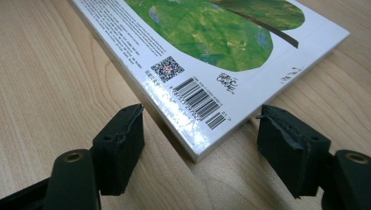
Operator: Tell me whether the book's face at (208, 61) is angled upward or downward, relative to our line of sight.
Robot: up
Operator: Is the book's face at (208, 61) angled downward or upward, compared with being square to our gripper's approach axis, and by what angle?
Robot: 45° up
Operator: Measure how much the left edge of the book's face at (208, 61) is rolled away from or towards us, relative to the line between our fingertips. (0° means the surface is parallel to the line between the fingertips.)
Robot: 1° away
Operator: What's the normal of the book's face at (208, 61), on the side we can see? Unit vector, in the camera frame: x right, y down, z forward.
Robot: [-0.01, -0.46, -0.89]
